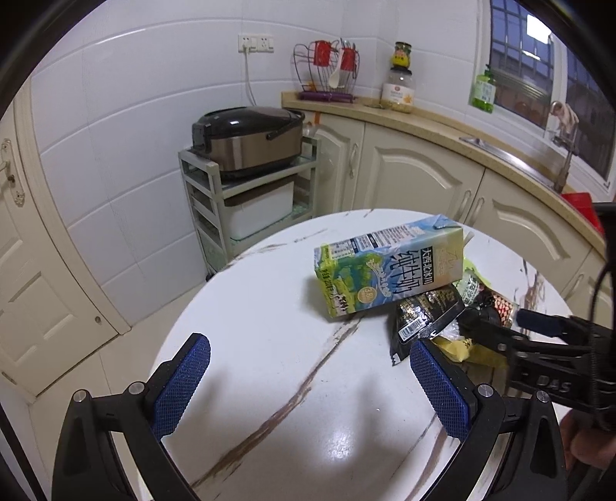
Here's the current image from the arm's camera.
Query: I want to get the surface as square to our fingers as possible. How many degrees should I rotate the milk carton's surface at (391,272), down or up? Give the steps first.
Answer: Normal (right, down, forward): x=-0.01, y=0.41, z=-0.91
Fingers: x=0.00, y=-0.19, z=0.98
Result: Turn it 14 degrees up
